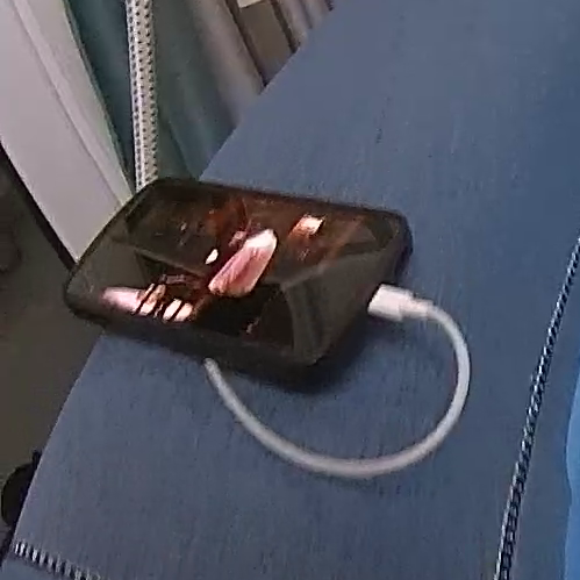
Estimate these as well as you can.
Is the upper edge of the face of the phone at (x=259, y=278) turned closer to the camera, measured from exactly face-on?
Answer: nope
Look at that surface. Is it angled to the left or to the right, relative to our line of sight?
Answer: left
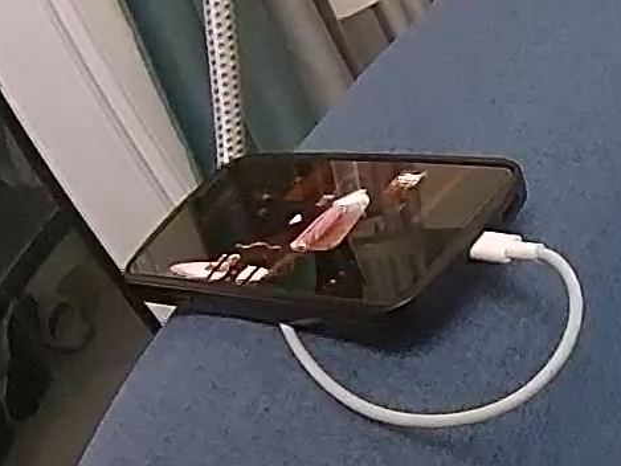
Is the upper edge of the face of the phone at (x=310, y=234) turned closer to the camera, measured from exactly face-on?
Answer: nope
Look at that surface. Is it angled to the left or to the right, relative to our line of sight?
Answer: left
